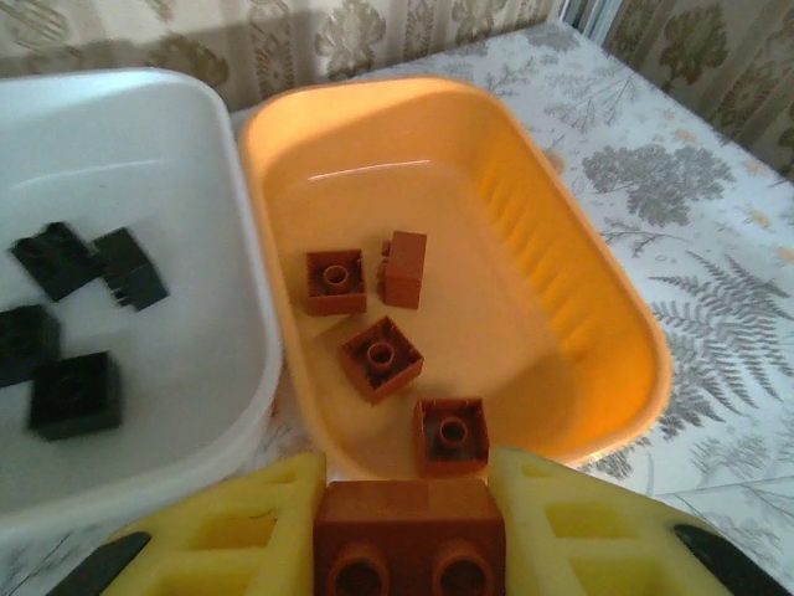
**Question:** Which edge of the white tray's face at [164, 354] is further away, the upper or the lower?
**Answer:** The upper edge.

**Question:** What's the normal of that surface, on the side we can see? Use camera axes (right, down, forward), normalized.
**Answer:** (0.10, -0.54, -0.84)

